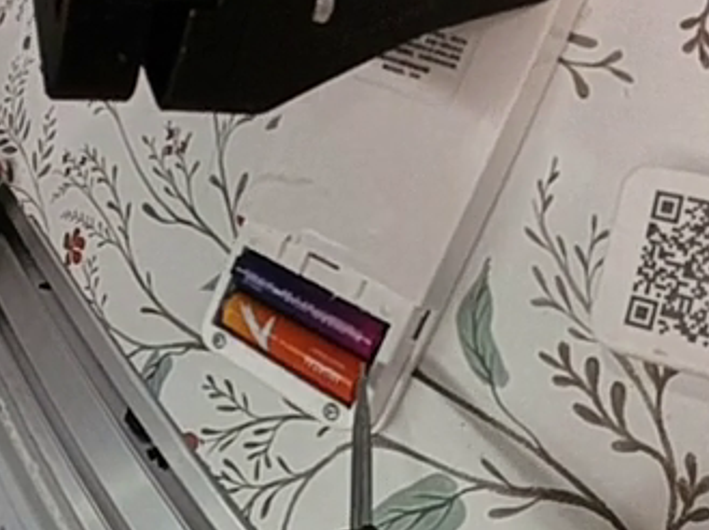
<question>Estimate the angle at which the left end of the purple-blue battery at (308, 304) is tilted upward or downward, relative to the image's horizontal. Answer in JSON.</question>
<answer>{"direction": "up", "degrees": 29}</answer>
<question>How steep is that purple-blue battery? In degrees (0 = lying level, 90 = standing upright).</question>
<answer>7°.</answer>
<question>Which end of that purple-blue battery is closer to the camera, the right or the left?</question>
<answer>The right end.</answer>
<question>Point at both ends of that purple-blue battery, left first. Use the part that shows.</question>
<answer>(234, 264) and (381, 344)</answer>
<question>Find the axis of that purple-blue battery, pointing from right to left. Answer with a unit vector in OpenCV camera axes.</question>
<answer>[-0.79, -0.39, 0.47]</answer>
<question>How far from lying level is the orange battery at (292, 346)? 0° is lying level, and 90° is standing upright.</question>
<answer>7°.</answer>
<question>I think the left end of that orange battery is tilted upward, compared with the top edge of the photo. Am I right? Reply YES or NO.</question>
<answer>YES</answer>
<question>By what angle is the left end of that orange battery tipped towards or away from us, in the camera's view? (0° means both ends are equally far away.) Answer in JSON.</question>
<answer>{"direction": "away", "degrees": 29}</answer>
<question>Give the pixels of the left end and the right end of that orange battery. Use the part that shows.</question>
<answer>(224, 304) and (361, 388)</answer>
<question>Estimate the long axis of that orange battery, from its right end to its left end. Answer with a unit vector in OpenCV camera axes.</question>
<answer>[-0.78, -0.41, 0.46]</answer>
